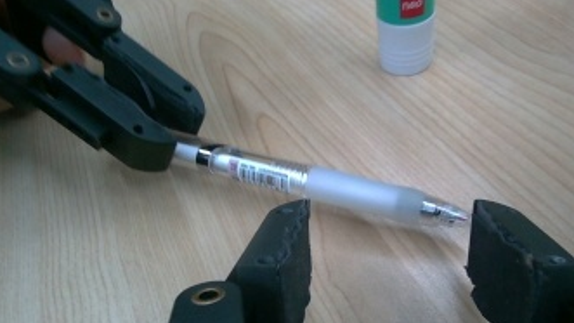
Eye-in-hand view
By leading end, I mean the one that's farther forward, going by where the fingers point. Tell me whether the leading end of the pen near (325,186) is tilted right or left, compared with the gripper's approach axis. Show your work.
Ends: left (172,149); right (467,220)
Axis, right to left (right, down, forward): [-0.89, -0.20, 0.40]
Fingers: [0.18, -0.20, 0.96]
Result: left

